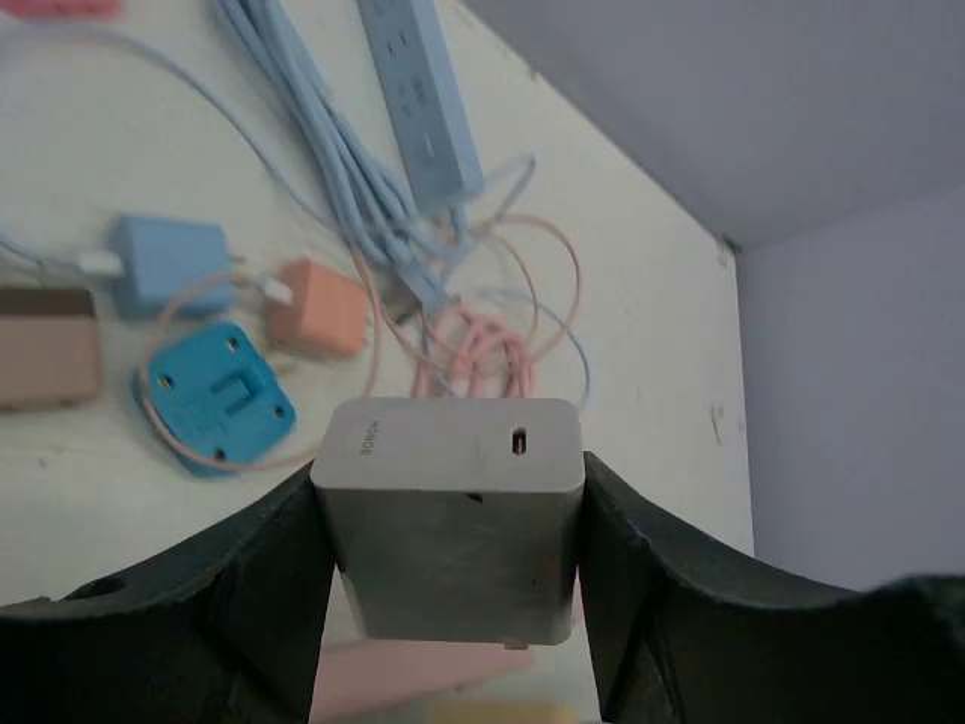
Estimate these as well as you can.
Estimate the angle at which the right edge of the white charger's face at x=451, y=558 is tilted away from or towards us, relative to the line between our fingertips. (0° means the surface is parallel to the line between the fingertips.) Towards by 5°.
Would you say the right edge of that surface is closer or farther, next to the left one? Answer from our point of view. Closer.
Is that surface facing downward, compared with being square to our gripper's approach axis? No.
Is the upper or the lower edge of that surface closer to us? Upper.
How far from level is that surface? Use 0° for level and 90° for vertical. 66°.
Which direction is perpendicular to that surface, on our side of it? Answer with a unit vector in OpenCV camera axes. (-0.09, 0.56, -0.82)
